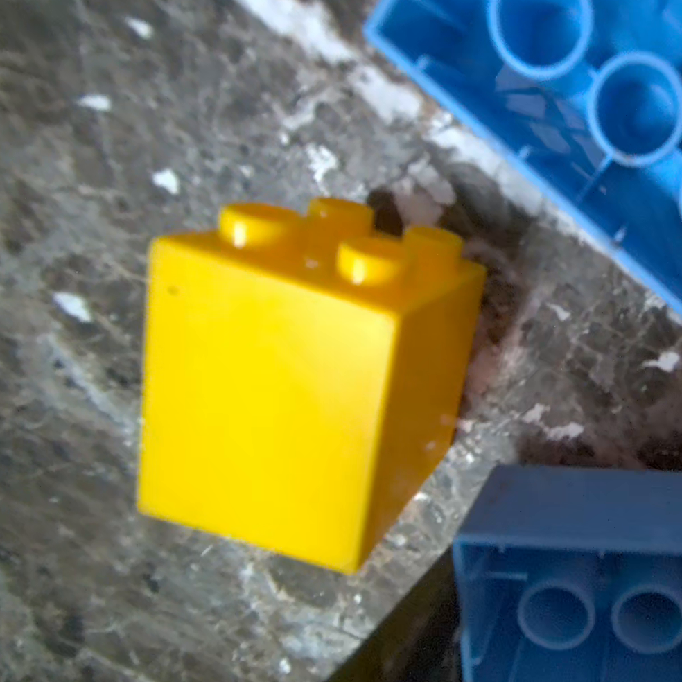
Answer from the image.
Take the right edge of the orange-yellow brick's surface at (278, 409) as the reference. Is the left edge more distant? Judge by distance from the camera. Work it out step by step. Normal (right, down, forward): [-0.55, 0.30, -0.78]
Result: yep
